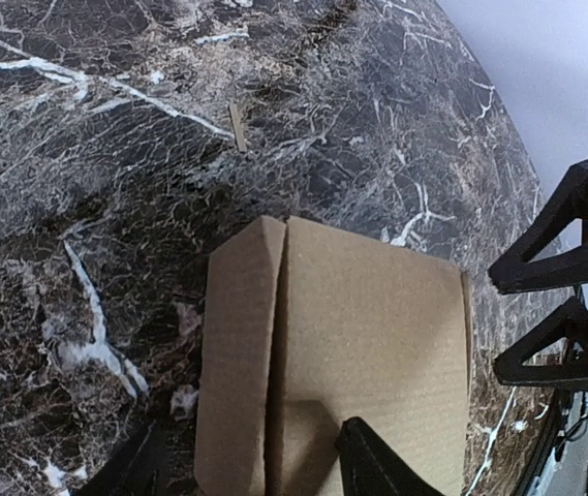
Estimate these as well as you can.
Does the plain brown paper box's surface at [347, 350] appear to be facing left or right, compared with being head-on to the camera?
Right

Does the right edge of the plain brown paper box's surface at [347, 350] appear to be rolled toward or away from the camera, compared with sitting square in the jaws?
Away from the camera

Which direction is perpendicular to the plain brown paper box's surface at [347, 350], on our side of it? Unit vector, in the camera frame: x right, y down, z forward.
[0.55, -0.26, -0.80]

